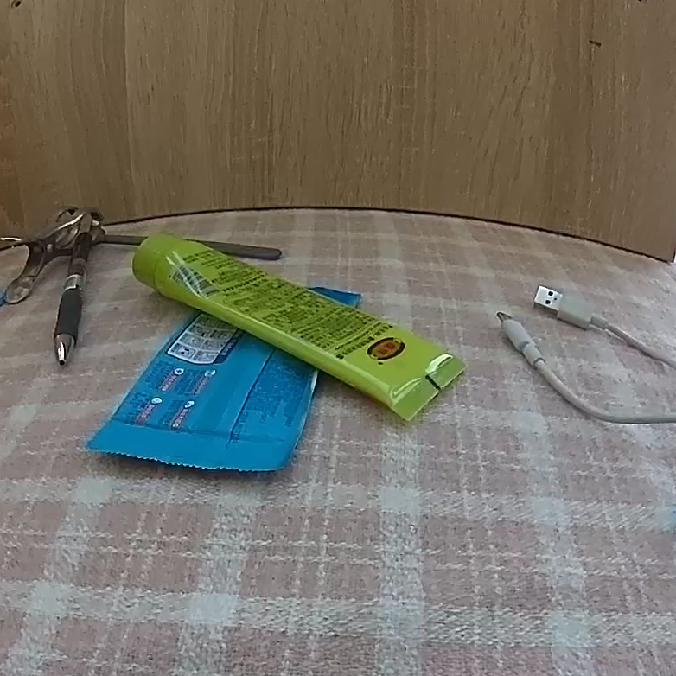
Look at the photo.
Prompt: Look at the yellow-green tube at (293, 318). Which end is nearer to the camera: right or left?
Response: right

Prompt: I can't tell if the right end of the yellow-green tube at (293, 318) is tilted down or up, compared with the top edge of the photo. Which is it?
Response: down

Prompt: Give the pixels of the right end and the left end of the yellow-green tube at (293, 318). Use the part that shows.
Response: (447, 398) and (134, 252)

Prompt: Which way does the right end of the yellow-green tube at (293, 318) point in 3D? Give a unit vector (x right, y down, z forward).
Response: (0.80, 0.41, -0.42)

